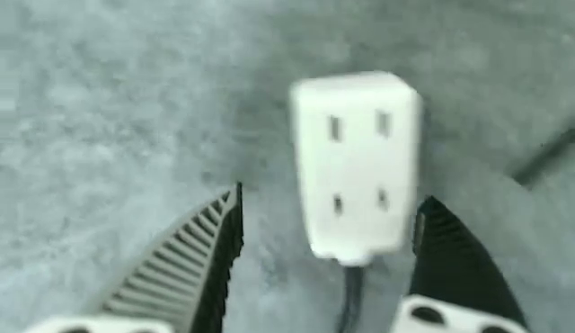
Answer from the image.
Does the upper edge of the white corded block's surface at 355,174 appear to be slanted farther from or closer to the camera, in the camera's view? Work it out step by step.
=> Normal (right, down, forward): [0.06, 0.42, -0.90]
Result: closer to the camera
